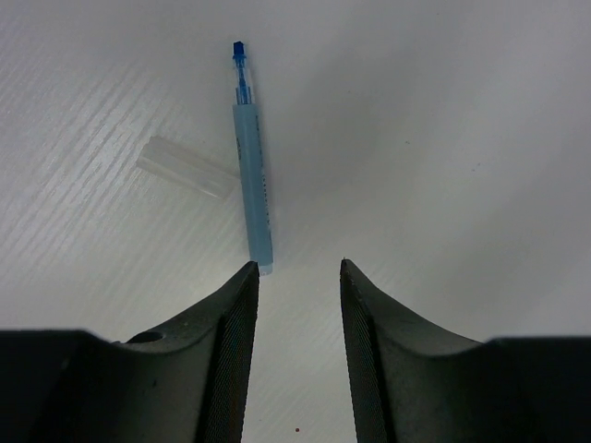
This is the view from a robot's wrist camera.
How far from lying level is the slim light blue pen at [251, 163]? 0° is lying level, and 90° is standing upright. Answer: 1 degree.
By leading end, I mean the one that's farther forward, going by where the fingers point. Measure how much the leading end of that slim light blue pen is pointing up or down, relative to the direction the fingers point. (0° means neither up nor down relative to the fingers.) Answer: 55 degrees up.
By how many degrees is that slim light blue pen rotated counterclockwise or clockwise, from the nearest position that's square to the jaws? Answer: 5 degrees counterclockwise.
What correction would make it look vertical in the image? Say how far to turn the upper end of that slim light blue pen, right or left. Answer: Turn it 6 degrees right.
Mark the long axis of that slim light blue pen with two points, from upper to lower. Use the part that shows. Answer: [238, 41] and [262, 274]
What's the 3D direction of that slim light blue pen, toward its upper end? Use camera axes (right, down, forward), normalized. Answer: (-0.08, -0.96, -0.26)
